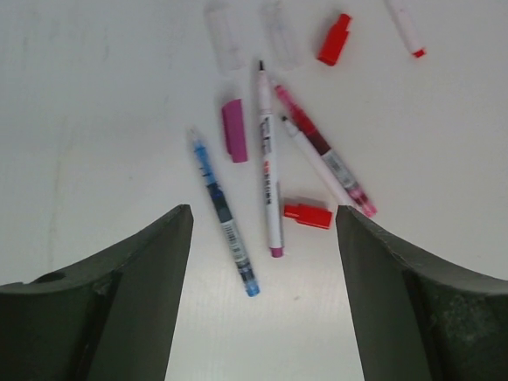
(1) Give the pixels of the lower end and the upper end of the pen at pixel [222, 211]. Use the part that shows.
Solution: [255, 295] and [191, 128]
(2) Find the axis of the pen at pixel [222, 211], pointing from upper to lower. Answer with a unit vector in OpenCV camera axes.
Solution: (0.34, 0.93, 0.16)
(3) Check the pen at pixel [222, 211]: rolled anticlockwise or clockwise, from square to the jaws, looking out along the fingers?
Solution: anticlockwise
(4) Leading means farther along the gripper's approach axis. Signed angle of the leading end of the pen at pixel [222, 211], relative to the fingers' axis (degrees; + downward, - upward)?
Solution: -47
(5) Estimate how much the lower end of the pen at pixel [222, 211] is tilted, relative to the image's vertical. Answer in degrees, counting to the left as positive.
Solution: -21
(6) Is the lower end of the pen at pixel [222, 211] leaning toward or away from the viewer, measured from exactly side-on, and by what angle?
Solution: away from the viewer by 11 deg
